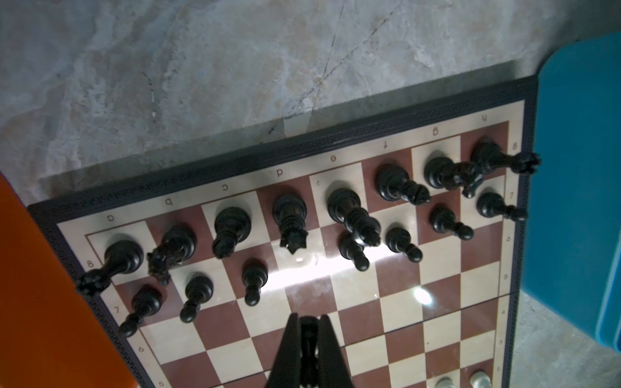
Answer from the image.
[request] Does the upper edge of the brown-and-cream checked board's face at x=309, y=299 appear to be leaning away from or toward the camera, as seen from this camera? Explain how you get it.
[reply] Normal (right, down, forward): x=0.15, y=0.27, z=-0.95
Result: Toward.
